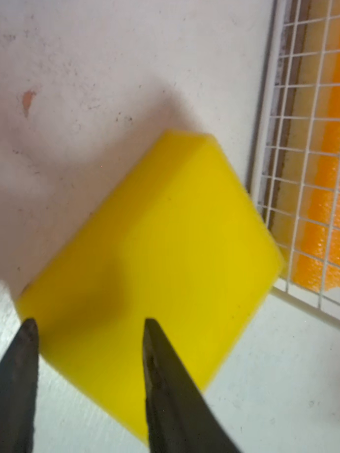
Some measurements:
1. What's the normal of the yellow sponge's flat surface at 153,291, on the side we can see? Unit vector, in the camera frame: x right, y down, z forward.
[0.57, 0.28, -0.78]
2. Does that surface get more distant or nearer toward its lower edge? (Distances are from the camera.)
more distant
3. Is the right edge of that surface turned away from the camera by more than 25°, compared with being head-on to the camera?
yes
